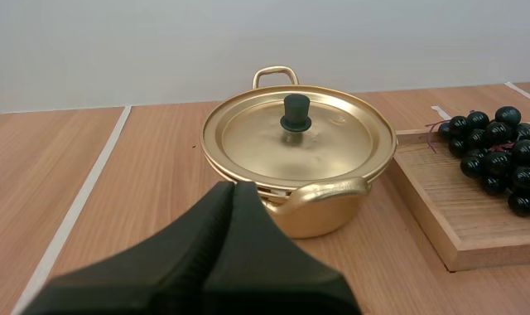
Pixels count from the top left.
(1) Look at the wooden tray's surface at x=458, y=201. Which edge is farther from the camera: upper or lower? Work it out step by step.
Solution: Normal (right, down, forward): (-0.02, -0.79, -0.61)
Result: upper
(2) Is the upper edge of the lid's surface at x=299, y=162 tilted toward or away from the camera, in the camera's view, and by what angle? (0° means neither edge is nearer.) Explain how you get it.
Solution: Normal (right, down, forward): (-0.03, -0.80, -0.60)
Result: 52 degrees away
